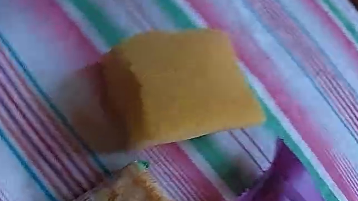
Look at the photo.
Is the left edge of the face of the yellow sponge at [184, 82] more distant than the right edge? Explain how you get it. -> Normal (right, down, forward): (0.28, -0.37, -0.89)
Result: no
